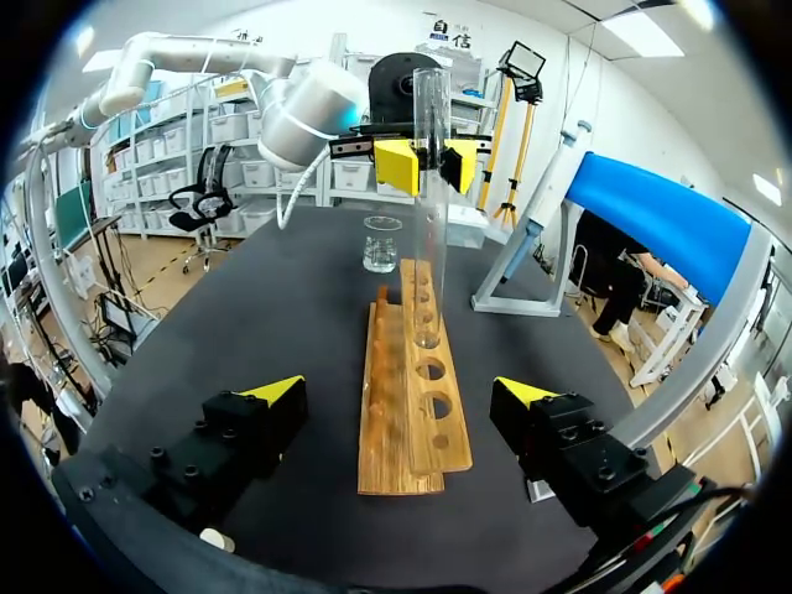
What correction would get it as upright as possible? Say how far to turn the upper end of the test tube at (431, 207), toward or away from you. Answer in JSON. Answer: {"turn": "none", "degrees": 0}
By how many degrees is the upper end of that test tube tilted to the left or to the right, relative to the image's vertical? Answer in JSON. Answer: {"direction": "right", "degrees": 1}
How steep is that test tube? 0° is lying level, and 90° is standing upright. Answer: 82 degrees.
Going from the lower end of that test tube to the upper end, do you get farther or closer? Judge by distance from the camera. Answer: Closer.
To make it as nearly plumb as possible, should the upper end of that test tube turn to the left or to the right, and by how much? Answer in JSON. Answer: {"turn": "right", "degrees": 8}
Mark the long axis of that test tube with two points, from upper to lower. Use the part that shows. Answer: (430, 68) and (426, 348)
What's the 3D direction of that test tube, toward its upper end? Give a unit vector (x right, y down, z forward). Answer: x=-0.04, y=-0.84, z=-0.55
